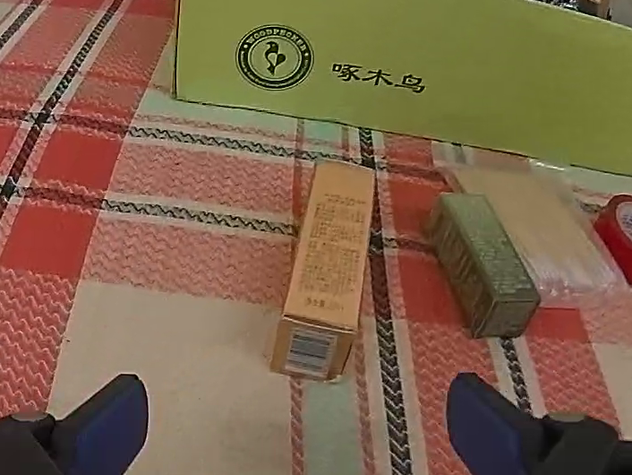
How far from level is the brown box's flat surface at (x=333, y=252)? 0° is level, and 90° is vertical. 2 degrees
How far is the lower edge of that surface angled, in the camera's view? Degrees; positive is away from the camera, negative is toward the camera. -44
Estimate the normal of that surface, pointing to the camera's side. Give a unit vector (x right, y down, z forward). x=0.17, y=-0.70, z=-0.69
